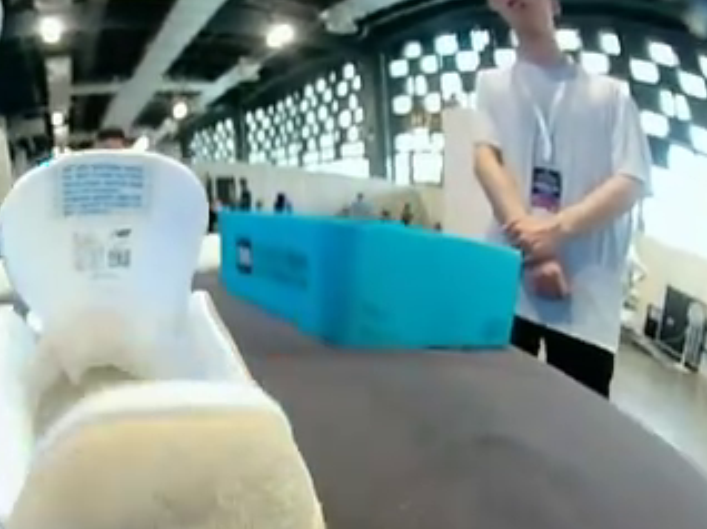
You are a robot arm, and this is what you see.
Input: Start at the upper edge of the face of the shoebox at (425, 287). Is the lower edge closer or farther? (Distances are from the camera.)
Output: farther
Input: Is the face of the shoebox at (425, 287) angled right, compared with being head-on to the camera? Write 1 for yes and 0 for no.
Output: 1
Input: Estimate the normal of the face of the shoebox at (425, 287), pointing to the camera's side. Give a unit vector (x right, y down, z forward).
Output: (0.57, 0.16, -0.81)
